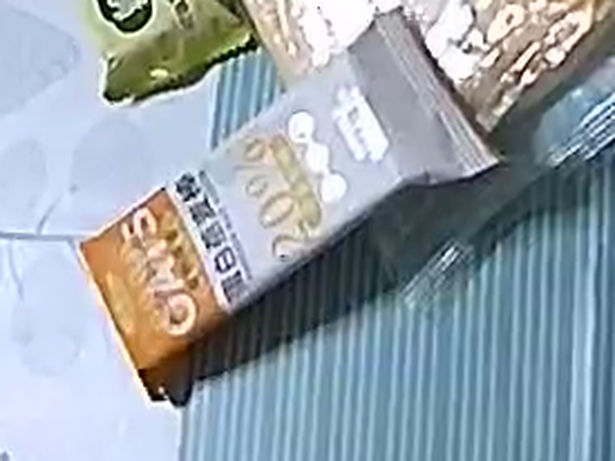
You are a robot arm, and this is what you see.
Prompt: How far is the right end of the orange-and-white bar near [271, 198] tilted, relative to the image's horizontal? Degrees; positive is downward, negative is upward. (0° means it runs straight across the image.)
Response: -37

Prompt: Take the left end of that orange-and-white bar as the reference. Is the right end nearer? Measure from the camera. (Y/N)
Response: Y

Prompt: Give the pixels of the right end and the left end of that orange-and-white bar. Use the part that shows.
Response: [440, 70] and [101, 325]

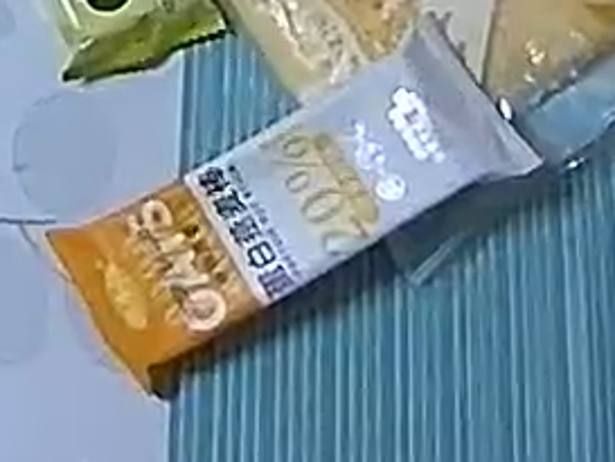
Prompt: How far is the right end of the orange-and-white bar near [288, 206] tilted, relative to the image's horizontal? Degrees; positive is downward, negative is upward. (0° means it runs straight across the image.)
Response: -32

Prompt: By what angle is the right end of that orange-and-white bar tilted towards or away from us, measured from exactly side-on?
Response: 2 deg towards us

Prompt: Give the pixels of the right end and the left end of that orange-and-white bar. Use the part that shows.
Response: [482, 79] and [89, 325]

